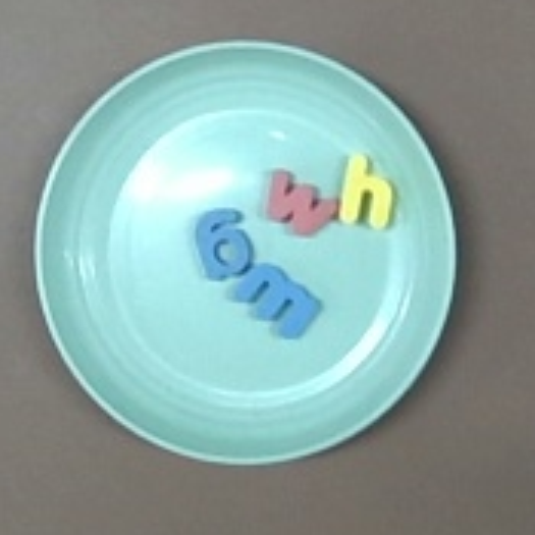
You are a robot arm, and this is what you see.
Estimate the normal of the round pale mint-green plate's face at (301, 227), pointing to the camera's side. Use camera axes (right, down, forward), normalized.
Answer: x=-0.11, y=0.04, z=-0.99
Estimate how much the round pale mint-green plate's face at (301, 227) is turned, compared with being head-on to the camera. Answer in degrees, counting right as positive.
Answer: -5
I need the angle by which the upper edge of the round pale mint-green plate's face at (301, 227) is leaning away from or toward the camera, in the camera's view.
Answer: 0°.
